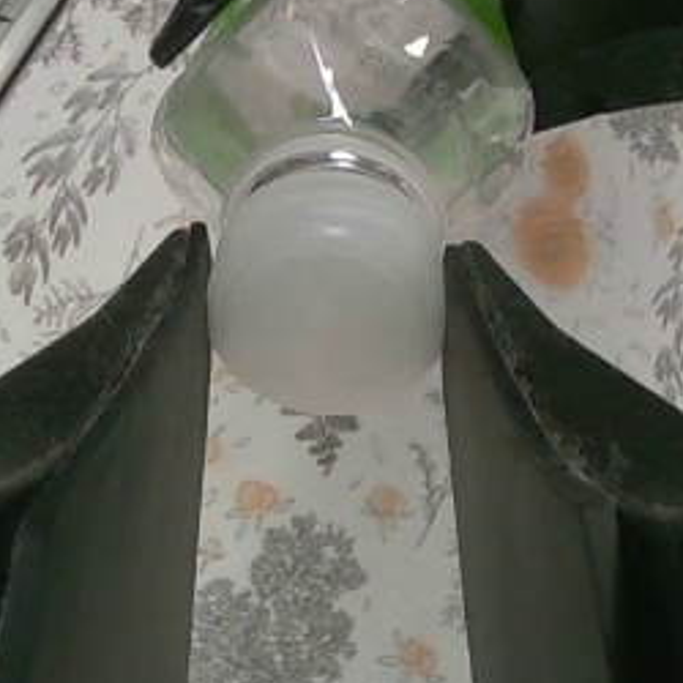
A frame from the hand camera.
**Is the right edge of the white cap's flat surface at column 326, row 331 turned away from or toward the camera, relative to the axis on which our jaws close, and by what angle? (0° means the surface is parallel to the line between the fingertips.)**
1° toward the camera

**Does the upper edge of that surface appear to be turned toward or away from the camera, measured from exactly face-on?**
Toward the camera

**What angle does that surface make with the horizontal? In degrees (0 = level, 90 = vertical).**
49°

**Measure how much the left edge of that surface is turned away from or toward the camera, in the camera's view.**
2° away from the camera

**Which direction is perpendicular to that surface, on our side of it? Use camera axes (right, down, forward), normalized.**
[-0.02, 0.57, -0.82]

